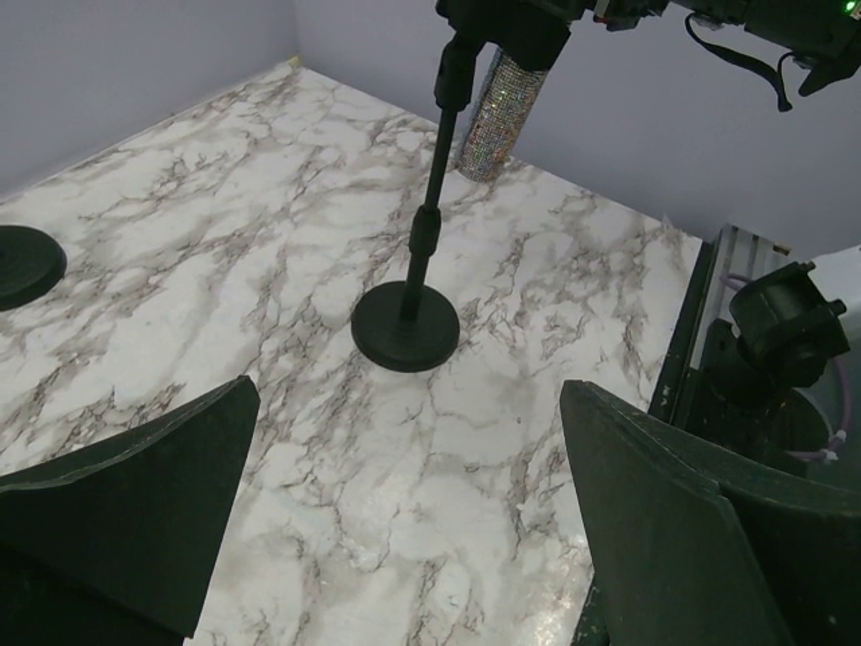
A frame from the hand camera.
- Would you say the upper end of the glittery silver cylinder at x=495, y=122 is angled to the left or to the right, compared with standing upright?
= to the right
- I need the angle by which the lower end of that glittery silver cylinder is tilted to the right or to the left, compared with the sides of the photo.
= to the left by 24 degrees
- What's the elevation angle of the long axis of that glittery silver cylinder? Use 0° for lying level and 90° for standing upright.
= 80 degrees
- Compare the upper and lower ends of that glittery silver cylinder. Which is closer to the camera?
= the upper end
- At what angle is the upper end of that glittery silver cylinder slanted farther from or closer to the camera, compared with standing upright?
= farther from the camera by 3 degrees
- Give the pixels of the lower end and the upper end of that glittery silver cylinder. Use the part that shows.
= x=470, y=179 and x=523, y=59
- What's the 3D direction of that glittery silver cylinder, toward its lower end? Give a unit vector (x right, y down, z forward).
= [-0.31, 0.63, 0.72]
